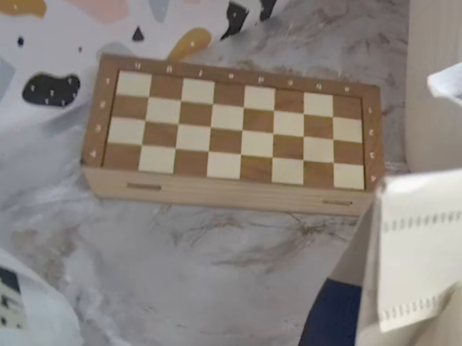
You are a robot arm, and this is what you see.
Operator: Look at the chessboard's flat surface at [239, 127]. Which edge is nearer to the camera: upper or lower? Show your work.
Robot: Normal (right, down, forward): x=-0.11, y=-0.71, z=-0.69
Result: Lower.
